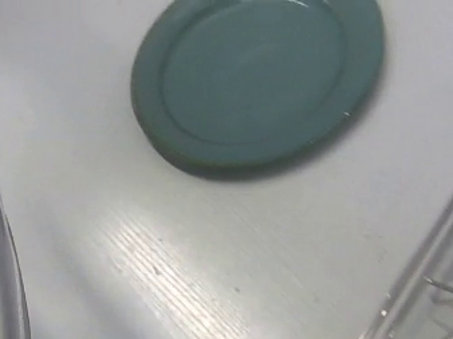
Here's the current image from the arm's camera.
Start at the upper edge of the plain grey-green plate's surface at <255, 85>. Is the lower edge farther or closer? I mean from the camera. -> closer
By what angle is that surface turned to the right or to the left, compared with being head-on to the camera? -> 0 degrees
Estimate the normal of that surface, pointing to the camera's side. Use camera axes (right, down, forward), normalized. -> x=-0.02, y=-0.49, z=-0.87
